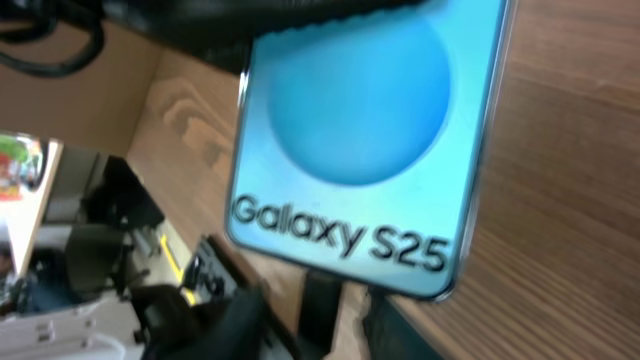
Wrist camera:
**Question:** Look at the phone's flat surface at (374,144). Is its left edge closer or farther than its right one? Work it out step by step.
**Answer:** Normal (right, down, forward): (-0.36, 0.02, -0.93)
Result: farther

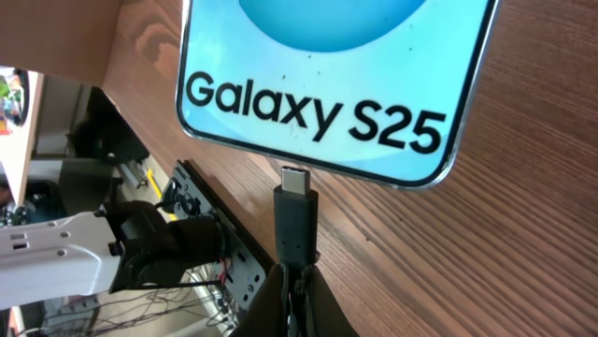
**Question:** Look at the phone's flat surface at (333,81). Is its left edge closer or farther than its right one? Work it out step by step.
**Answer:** Normal (right, down, forward): (-0.32, 0.15, -0.94)
Result: farther

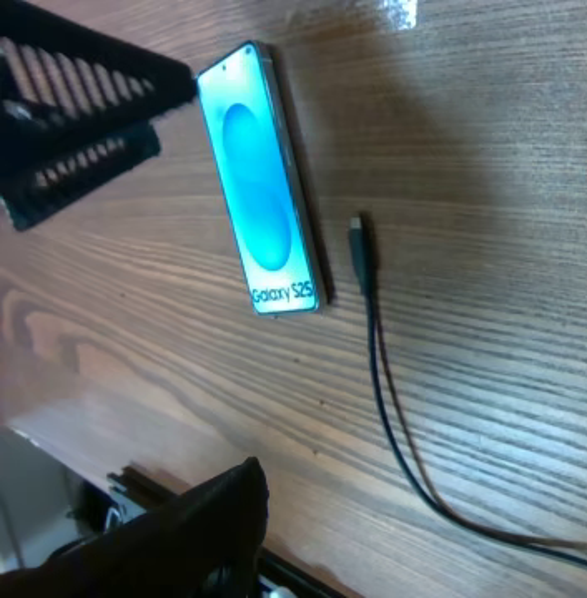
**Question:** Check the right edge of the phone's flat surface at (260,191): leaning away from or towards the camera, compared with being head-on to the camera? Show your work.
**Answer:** Normal (right, down, forward): (-0.81, 0.23, -0.53)
Result: towards

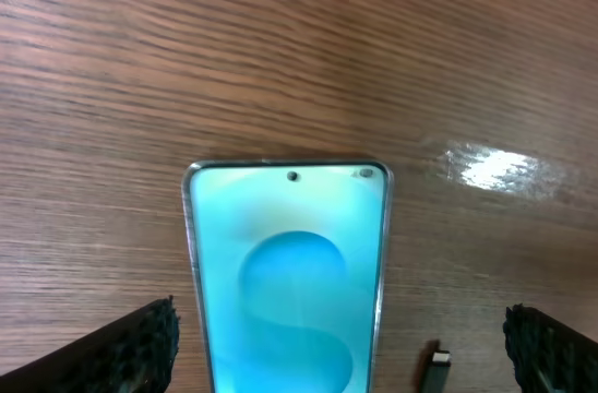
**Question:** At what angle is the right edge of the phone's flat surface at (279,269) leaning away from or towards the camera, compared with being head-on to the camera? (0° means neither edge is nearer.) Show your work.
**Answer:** Normal (right, down, forward): (0.09, 0.33, -0.94)
Result: away by 3 degrees

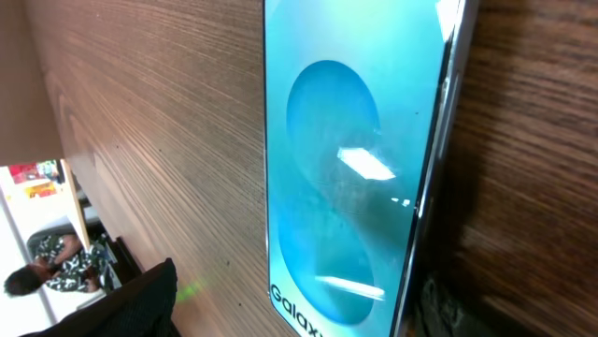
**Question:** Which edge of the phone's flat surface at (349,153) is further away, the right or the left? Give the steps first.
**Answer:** Normal (right, down, forward): (-0.71, 0.26, -0.66)
Result: left

